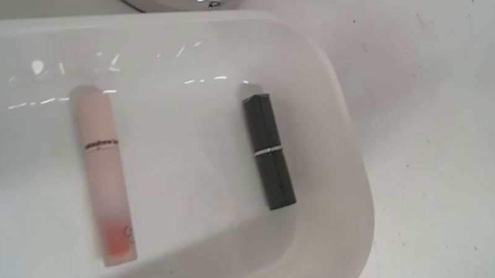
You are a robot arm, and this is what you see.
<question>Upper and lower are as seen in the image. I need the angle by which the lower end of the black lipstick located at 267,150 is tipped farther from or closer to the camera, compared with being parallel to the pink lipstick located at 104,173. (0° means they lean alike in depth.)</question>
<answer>farther from the camera by 8 degrees</answer>
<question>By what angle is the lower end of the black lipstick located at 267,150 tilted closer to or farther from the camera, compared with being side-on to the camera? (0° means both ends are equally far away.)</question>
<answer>closer to the camera by 1 degree</answer>
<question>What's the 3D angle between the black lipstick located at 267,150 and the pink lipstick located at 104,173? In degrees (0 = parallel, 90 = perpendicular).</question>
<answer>8 degrees</answer>
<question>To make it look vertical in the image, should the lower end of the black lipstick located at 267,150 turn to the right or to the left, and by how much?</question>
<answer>turn it to the left by 15 degrees</answer>
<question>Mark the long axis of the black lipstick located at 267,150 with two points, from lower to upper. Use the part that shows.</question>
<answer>282,207 and 253,93</answer>
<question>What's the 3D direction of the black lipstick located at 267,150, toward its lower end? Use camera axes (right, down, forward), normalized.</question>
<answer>(0.26, 0.96, -0.05)</answer>
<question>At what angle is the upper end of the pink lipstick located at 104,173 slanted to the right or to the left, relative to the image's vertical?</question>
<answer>to the left by 9 degrees</answer>
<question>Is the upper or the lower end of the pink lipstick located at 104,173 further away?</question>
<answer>the upper end</answer>
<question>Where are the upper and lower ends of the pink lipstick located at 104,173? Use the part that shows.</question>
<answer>89,84 and 119,264</answer>
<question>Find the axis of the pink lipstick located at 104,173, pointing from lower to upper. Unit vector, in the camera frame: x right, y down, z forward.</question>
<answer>(-0.24, -0.95, 0.18)</answer>
